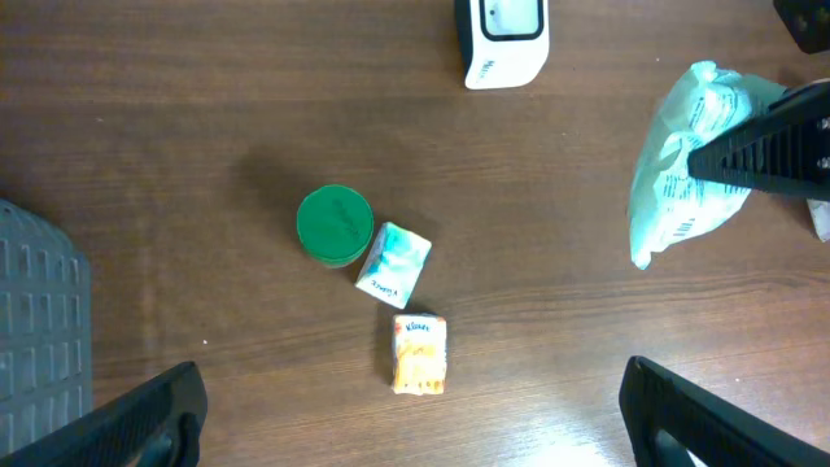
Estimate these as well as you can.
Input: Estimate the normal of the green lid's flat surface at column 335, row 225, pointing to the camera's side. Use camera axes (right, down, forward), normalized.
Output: [0.22, -0.16, -0.96]
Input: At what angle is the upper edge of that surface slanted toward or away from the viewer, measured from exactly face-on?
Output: Away from the viewer by 10°.
